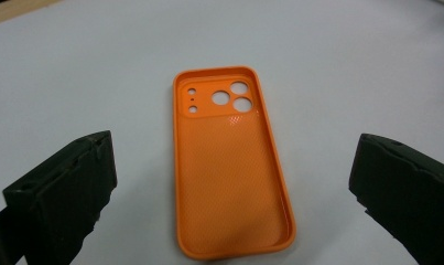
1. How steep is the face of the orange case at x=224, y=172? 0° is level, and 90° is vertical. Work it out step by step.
Normal (right, down, forward): [0.03, -0.52, -0.85]
Up: [0.01, -0.53, -0.85]
Result: 1°
